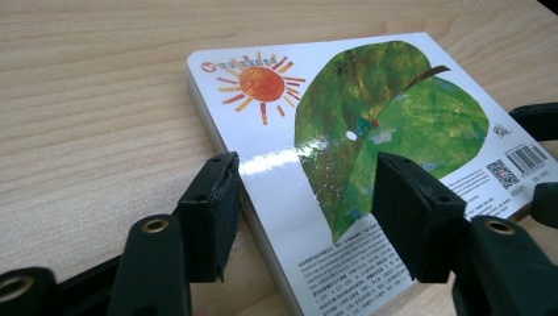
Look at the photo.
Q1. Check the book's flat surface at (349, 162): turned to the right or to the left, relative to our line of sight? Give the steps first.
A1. Normal (right, down, forward): [0.23, -0.49, -0.84]
Result: right

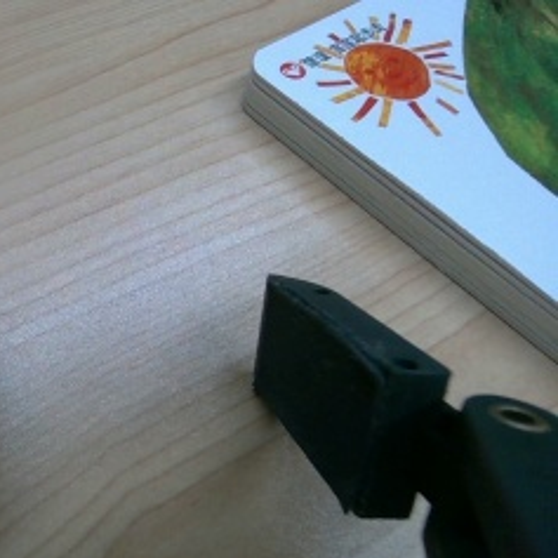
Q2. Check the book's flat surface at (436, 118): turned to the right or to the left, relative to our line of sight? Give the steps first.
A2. Normal (right, down, forward): [0.33, -0.50, -0.80]
Result: right

